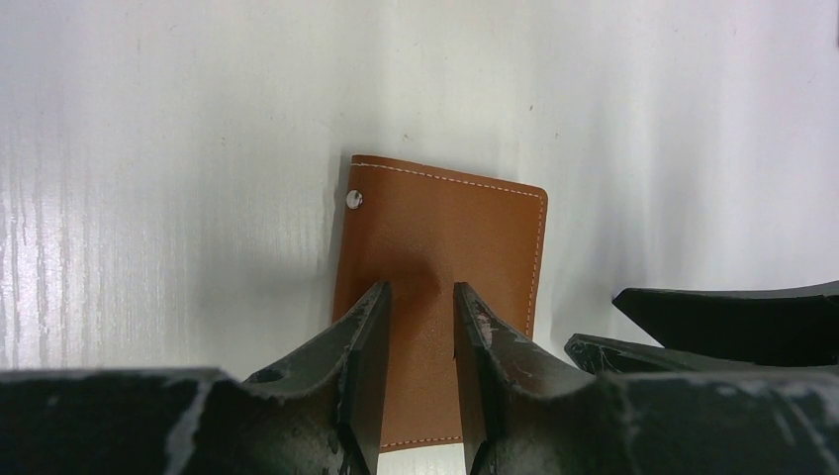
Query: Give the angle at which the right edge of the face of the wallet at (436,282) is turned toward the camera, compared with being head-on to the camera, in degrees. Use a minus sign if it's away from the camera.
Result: -26
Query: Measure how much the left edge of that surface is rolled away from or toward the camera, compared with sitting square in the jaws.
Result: 24° toward.
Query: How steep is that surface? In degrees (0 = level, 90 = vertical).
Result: 8°.
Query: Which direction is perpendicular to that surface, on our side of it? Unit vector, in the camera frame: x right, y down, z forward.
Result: (0.39, 0.06, -0.92)
